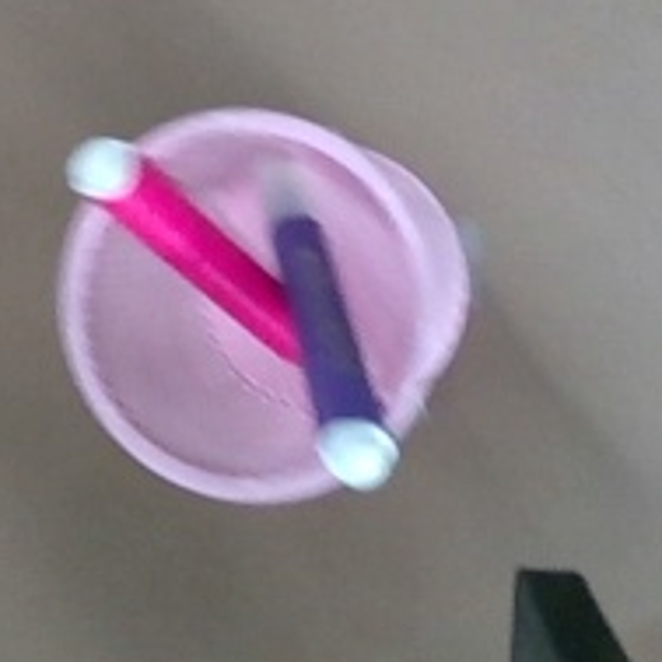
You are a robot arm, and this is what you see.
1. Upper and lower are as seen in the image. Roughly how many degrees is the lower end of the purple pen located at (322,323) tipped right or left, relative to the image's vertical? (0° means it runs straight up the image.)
15° right
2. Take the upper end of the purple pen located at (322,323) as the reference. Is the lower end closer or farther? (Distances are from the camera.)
closer
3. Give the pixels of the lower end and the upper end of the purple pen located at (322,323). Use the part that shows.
(367,490) and (278,163)
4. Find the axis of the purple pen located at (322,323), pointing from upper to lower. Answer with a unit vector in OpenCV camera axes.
x=0.16, y=0.56, z=-0.81
